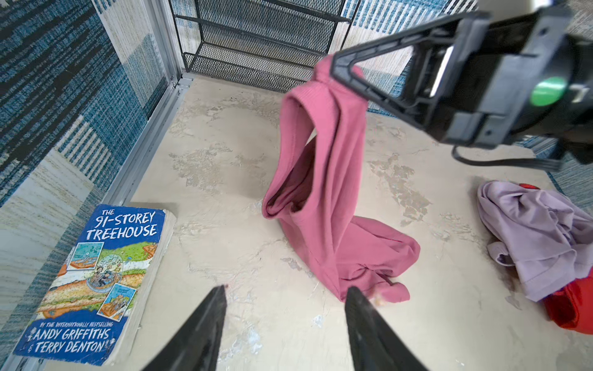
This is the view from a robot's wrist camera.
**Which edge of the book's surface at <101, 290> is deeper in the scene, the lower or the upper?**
The upper edge.

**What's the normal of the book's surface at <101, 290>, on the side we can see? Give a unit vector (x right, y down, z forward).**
(0.08, -0.53, -0.85)

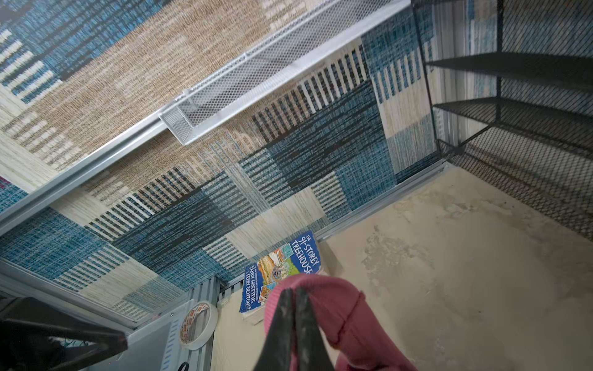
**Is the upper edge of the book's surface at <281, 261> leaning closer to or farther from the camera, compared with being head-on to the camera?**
Farther from the camera.

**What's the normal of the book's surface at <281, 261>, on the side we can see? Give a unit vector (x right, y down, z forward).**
(-0.47, -0.76, -0.45)

